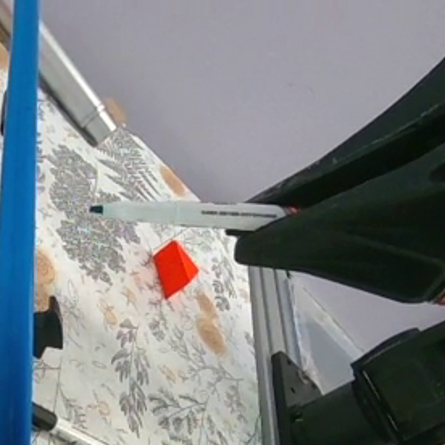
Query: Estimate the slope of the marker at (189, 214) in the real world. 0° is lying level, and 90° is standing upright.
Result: 38°
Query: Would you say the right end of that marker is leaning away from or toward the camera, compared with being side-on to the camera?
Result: Away
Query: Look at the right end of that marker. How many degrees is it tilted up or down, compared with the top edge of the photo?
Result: 3° down
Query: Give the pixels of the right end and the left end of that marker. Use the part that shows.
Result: (294, 219) and (89, 209)
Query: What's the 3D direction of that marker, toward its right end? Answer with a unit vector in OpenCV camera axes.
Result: x=0.96, y=0.07, z=0.27
